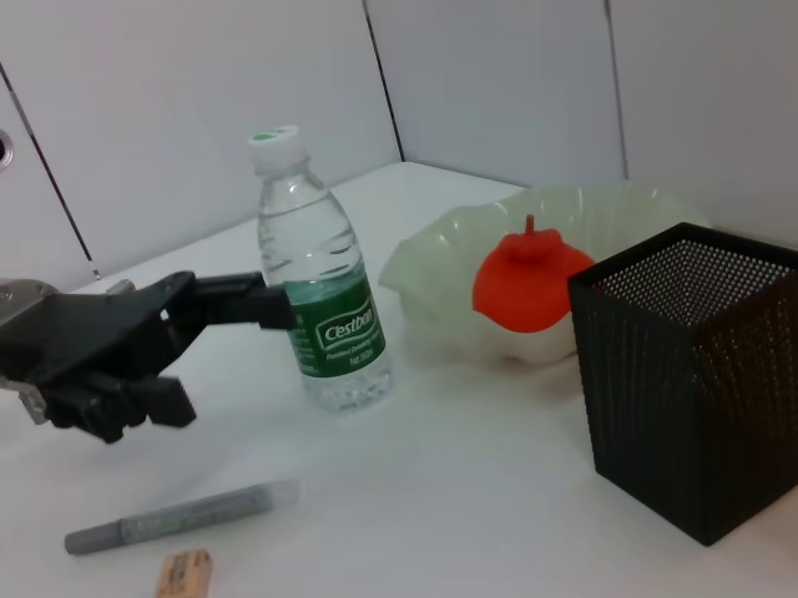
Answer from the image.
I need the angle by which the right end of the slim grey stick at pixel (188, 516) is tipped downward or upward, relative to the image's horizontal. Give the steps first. Ends: right (300, 489); left (65, 546)
Result: 14° upward
